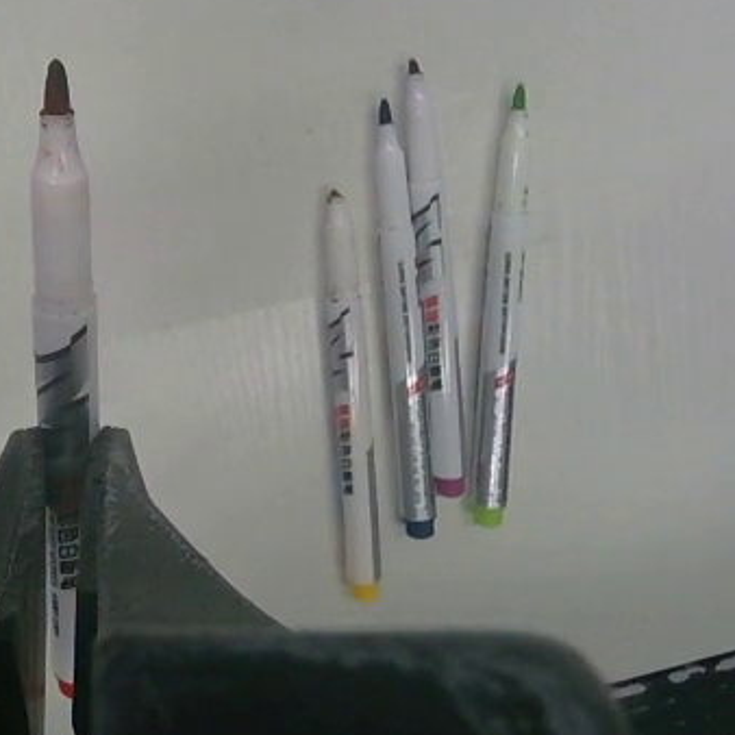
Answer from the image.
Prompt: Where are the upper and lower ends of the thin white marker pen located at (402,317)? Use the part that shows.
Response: (384,101) and (418,538)

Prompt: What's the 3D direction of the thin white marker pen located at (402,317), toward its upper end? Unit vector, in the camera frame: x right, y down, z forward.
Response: x=-0.07, y=-0.94, z=-0.33

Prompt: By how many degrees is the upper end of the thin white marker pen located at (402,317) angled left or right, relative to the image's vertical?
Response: Left by 4 deg.

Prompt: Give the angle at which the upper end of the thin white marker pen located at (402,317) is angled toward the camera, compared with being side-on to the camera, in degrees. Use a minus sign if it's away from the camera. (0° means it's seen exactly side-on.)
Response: 17

